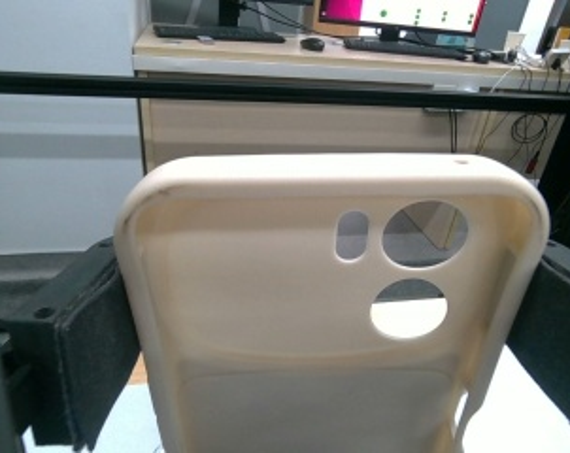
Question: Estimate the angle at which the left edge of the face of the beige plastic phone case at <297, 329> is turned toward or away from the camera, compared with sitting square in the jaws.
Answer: 4° toward

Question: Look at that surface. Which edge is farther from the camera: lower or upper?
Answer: lower

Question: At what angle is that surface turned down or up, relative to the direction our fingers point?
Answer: 5° down

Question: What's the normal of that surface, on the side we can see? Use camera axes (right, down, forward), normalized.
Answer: (0.08, 0.40, -0.91)

